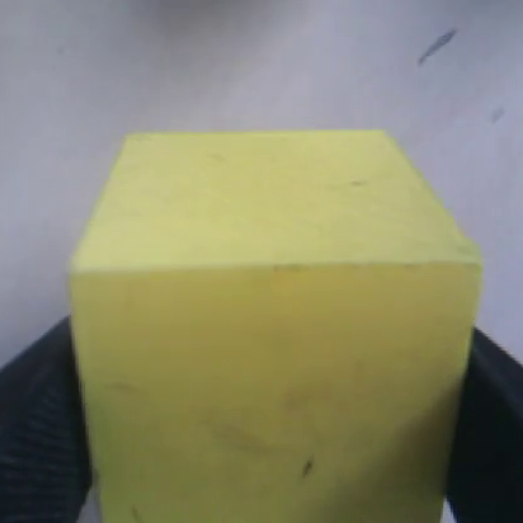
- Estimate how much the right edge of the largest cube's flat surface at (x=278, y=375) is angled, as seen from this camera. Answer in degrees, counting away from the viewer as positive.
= 7
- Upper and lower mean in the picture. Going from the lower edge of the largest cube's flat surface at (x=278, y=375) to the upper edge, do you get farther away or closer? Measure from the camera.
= Closer.
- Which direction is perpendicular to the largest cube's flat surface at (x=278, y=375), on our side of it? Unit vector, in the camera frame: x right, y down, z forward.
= (0.07, 0.50, -0.86)
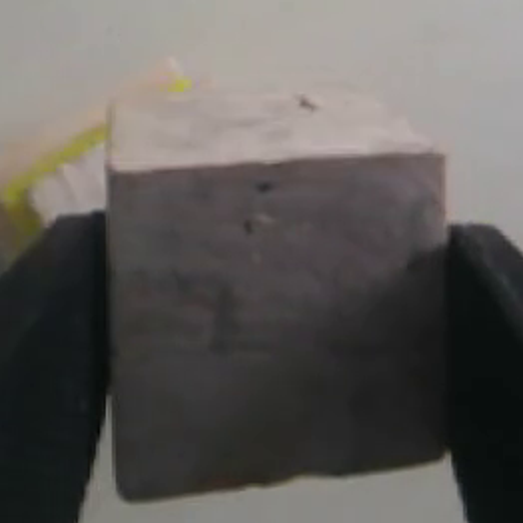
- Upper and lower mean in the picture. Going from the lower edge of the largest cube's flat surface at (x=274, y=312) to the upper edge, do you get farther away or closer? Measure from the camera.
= Closer.
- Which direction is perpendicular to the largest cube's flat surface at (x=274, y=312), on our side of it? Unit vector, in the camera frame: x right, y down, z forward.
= (0.11, 0.27, -0.96)
